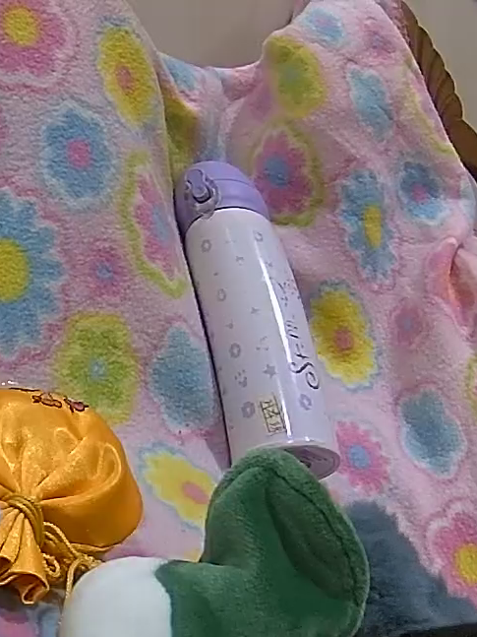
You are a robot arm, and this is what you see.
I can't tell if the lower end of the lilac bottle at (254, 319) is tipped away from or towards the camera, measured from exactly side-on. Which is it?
towards
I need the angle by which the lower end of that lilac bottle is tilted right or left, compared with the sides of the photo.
15 deg right
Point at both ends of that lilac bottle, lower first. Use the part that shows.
(287, 482) and (202, 162)
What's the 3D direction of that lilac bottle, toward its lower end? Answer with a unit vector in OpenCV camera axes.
x=0.18, y=0.85, z=-0.50
